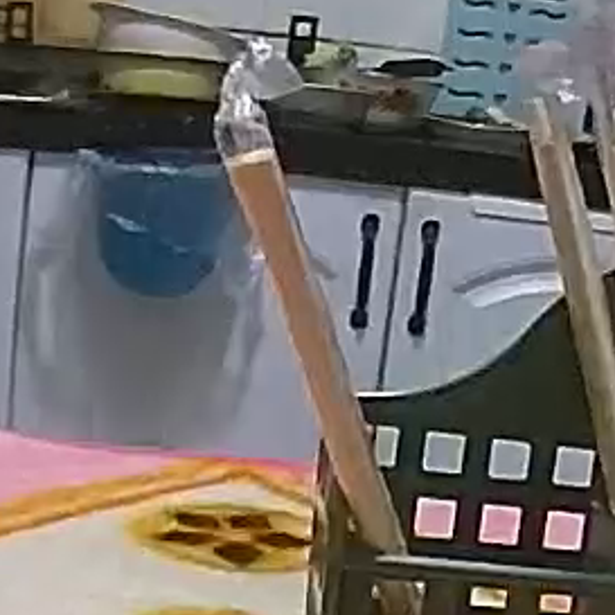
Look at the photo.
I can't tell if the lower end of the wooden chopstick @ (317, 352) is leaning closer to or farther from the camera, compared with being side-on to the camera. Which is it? farther from the camera
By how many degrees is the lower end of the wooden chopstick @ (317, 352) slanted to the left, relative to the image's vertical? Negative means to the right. -19
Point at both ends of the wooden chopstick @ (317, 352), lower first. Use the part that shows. (388, 560) and (248, 145)
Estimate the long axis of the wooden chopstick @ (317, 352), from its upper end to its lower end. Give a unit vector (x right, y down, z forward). x=0.29, y=0.86, z=0.43
